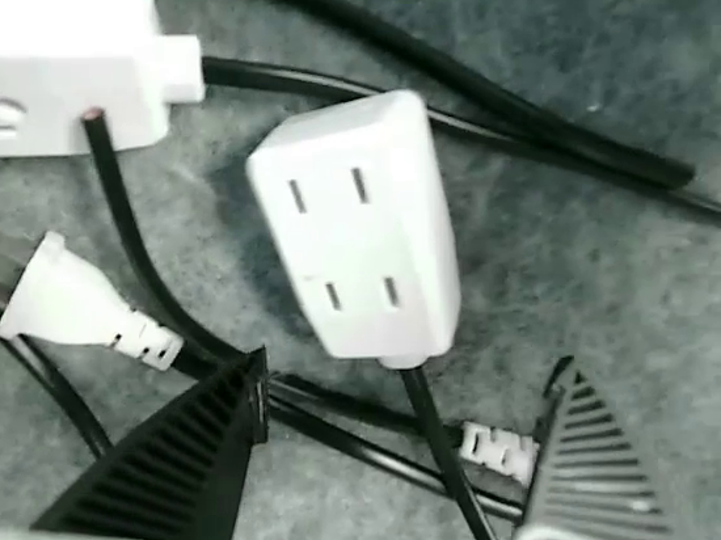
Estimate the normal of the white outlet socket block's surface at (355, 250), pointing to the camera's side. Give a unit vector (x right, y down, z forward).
x=-0.19, y=0.58, z=-0.79
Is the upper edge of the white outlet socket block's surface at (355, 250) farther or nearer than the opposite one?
Nearer.
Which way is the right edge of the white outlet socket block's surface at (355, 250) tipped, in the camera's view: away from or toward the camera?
Toward the camera.
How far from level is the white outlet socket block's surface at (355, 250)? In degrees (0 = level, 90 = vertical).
19 degrees.
